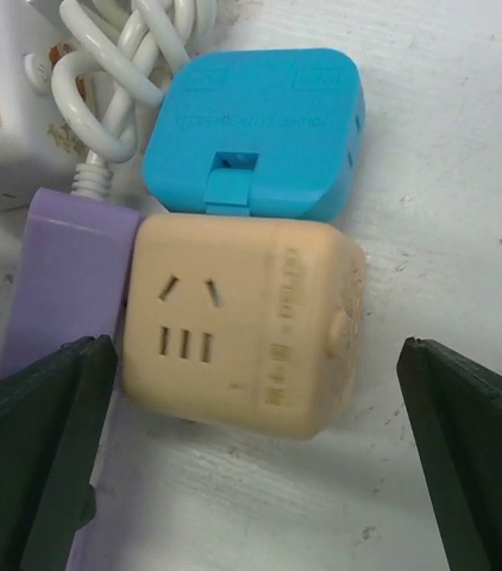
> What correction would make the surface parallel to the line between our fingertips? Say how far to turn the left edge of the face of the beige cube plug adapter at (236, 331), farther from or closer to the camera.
turn it closer to the camera by 12 degrees
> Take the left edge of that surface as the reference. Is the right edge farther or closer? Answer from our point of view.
closer
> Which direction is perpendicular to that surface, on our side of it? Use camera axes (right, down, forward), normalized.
x=-0.24, y=-0.02, z=-0.97
